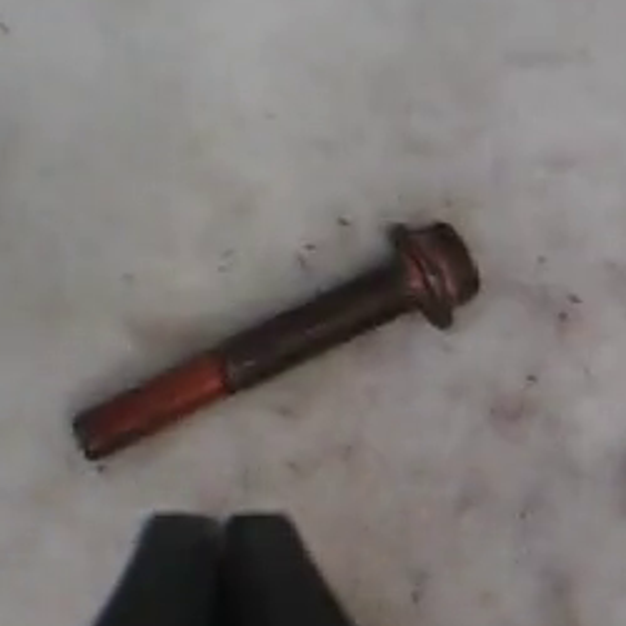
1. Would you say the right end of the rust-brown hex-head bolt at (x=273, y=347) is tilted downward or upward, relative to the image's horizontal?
Up
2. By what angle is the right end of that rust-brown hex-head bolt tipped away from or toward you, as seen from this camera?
3° toward
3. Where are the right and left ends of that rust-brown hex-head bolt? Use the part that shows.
(x=469, y=253) and (x=78, y=441)
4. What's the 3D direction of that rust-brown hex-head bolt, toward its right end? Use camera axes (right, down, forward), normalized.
[0.90, -0.44, -0.01]
